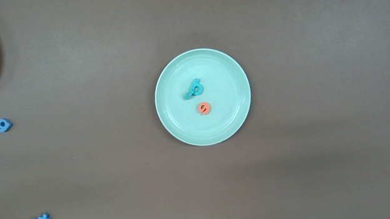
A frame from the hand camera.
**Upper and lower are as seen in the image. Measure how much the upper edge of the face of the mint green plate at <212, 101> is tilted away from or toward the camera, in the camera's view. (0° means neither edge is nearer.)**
5° toward the camera

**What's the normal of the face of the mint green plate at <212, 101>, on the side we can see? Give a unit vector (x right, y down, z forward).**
[0.00, 0.12, -0.99]

